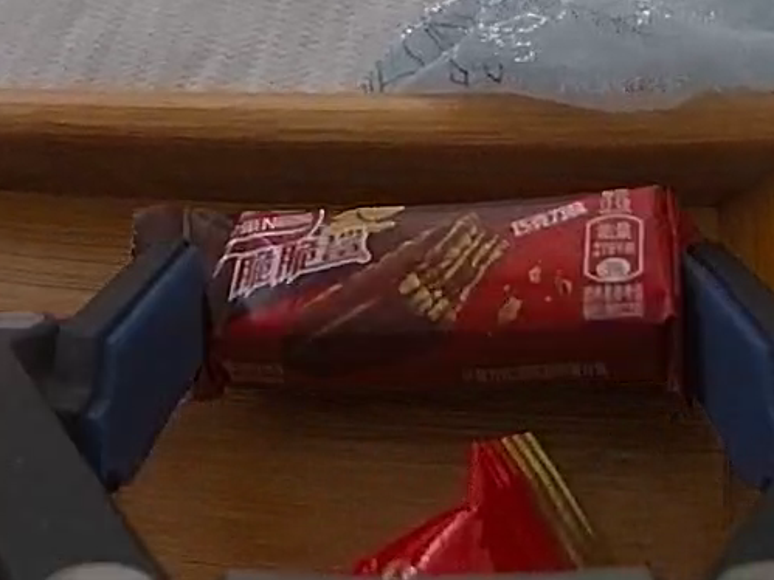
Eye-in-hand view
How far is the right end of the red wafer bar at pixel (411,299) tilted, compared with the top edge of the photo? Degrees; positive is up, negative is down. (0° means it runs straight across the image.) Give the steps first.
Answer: Ends: right (683,278); left (139,308)
Result: 3
